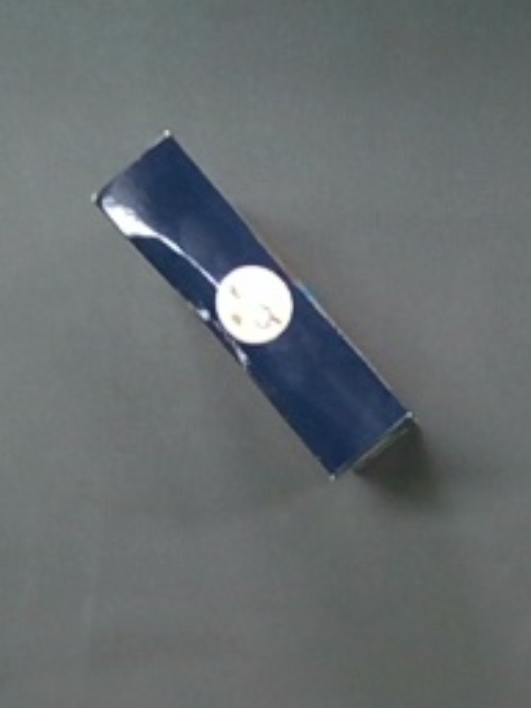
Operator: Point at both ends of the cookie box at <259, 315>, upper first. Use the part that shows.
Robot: <129, 164> and <377, 452>
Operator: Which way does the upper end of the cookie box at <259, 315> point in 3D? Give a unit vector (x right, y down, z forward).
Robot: x=-0.65, y=-0.75, z=0.14
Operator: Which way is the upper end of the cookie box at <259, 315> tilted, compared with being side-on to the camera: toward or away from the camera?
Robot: Away from the camera.
